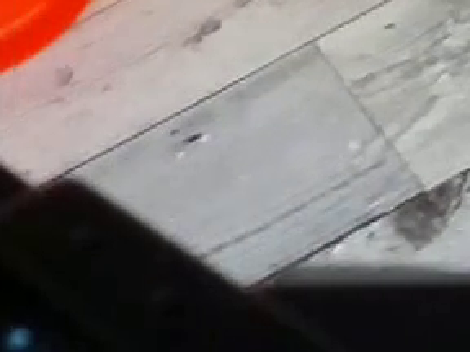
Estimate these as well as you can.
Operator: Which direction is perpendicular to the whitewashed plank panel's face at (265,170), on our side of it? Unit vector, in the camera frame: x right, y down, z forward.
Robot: x=-0.33, y=-0.65, z=-0.69
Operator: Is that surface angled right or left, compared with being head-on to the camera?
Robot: left
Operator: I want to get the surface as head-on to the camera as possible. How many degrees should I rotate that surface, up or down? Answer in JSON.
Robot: {"turn": "down", "degrees": 43}
